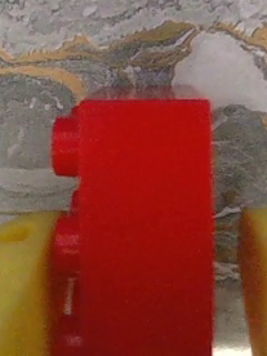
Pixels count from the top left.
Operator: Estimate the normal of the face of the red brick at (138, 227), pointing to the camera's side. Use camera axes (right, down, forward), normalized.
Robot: x=-0.04, y=0.18, z=-0.98
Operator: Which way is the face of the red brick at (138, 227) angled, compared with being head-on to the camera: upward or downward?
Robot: downward
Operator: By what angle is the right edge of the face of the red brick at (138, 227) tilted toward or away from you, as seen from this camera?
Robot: toward me by 2 deg
